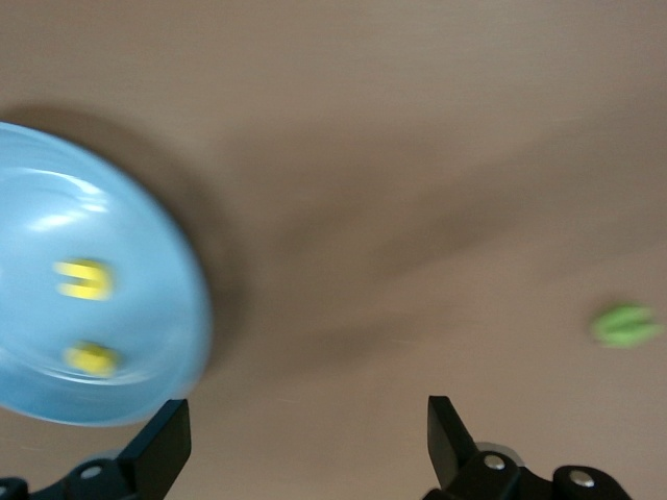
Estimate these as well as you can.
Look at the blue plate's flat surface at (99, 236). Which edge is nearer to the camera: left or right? Right
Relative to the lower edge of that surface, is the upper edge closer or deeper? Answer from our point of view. Closer
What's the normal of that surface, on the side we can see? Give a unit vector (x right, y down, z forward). x=-0.11, y=0.39, z=-0.91
